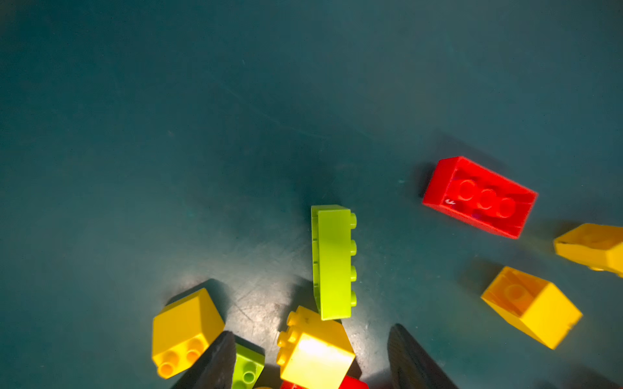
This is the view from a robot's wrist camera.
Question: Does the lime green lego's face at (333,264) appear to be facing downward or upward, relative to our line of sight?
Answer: down

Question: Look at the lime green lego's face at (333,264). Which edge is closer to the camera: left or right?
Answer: left

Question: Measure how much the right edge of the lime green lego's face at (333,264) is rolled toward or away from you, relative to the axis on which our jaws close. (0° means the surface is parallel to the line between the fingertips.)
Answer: away by 4°

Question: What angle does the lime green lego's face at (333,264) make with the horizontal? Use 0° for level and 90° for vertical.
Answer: 2°

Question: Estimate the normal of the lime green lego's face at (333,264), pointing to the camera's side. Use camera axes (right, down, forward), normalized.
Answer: (0.09, 0.08, -0.99)

